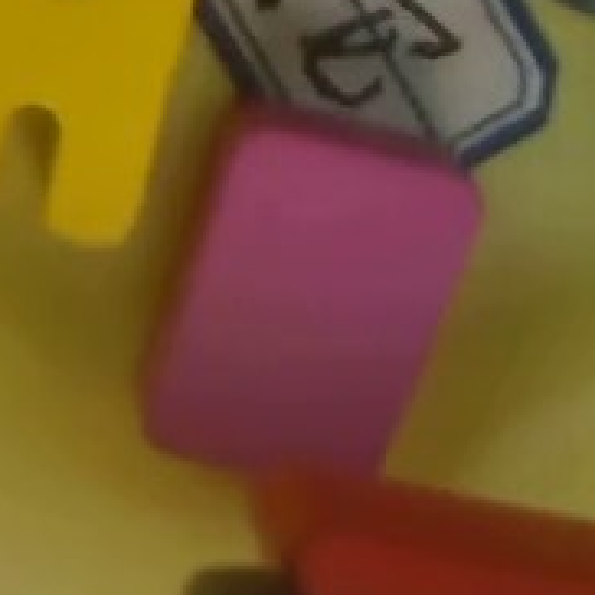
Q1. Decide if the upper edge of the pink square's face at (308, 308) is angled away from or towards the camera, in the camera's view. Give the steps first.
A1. Normal (right, down, forward): x=0.12, y=0.29, z=-0.95
Result: Towards.

